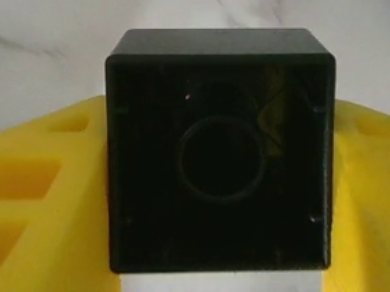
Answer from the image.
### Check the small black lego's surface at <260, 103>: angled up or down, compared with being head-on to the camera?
down

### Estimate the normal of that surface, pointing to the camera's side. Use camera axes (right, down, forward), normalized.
(0.01, 0.39, -0.92)

